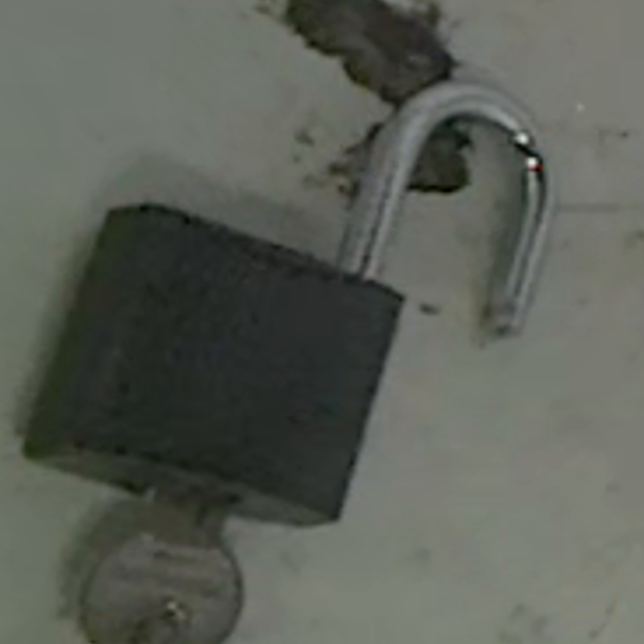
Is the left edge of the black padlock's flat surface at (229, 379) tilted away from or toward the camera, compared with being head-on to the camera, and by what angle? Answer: 34° toward
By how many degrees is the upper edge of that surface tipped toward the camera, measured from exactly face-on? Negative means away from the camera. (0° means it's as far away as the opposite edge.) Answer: -7
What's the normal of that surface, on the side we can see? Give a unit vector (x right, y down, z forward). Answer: (0.58, -0.11, -0.81)
